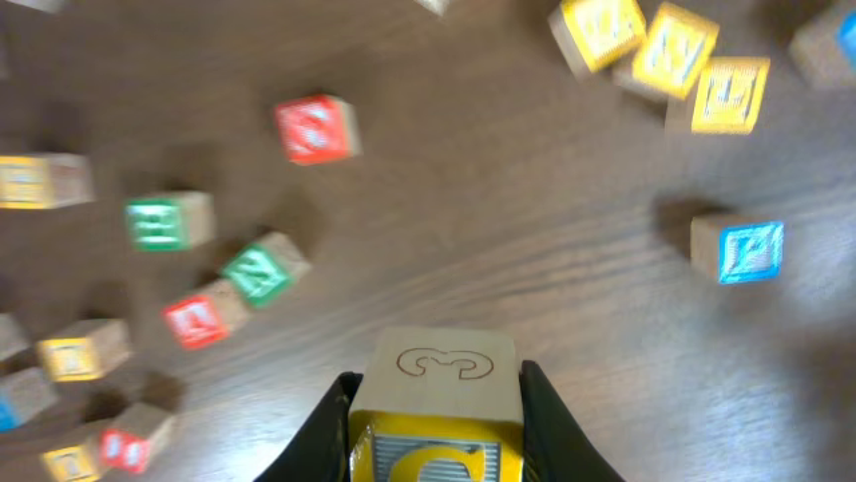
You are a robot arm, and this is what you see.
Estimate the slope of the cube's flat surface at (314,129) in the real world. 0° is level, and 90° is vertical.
1°.
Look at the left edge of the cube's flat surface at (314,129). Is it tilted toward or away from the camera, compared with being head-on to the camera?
Away from the camera.
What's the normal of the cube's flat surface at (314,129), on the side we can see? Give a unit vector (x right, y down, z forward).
x=-0.09, y=0.25, z=-0.96
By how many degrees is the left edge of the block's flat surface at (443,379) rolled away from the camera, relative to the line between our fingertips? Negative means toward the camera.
0
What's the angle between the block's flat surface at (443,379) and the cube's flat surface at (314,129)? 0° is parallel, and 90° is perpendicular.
83°.
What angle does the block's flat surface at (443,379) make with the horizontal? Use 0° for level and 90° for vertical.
83°.
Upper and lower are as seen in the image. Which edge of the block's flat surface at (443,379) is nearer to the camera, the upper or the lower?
The lower edge.
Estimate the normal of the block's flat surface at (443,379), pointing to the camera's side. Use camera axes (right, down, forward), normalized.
x=0.01, y=-0.93, z=-0.38
